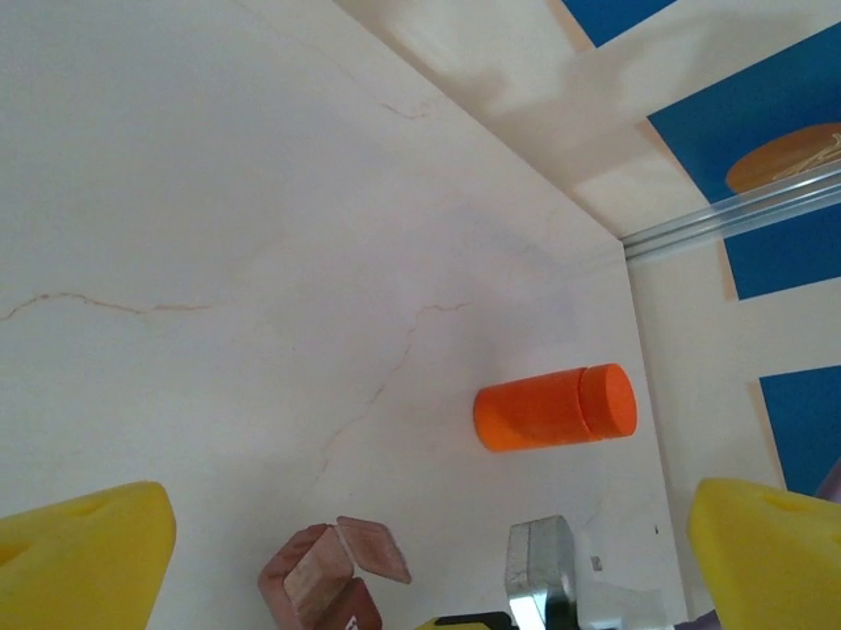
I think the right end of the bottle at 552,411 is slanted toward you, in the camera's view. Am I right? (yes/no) yes
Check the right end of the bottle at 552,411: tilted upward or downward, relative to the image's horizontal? up
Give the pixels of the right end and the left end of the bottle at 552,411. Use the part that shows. 636,397 and 474,423
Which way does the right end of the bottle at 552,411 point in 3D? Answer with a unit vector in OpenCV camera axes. (0.74, -0.26, -0.62)
